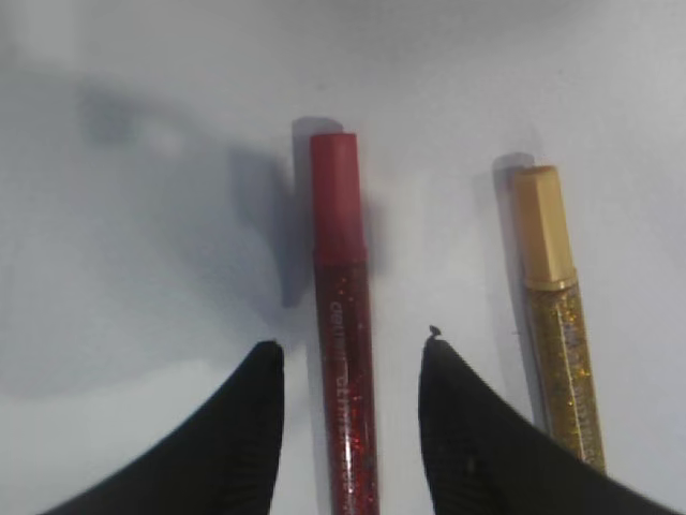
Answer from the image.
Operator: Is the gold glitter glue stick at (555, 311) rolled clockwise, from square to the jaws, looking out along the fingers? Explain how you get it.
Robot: Ends: upper (535, 167); lower (579, 470)
Axis, lower to upper (right, down, forward): x=-0.23, y=-0.93, z=-0.28
Fingers: x=0.01, y=-0.39, z=0.92
Result: nope
